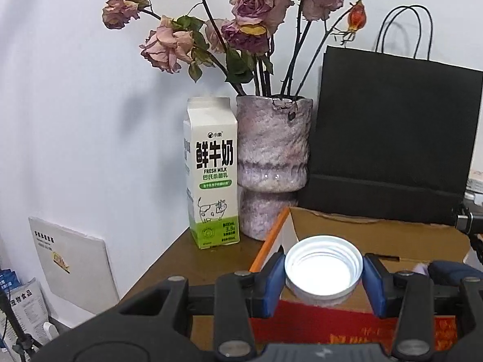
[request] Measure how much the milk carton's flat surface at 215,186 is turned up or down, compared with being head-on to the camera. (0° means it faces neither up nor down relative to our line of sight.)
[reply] Down by 18°
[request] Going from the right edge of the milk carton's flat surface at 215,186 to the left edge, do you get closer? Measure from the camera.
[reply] Yes
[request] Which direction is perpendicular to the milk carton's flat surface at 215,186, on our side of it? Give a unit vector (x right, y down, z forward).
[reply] x=0.33, y=0.28, z=-0.90
